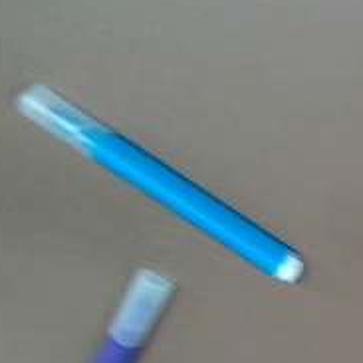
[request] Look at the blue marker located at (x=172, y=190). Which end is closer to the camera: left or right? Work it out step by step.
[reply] Ends: right (x=301, y=274); left (x=21, y=91)
Axis, left to right (right, down, forward): [0.81, 0.54, -0.24]
Result: right
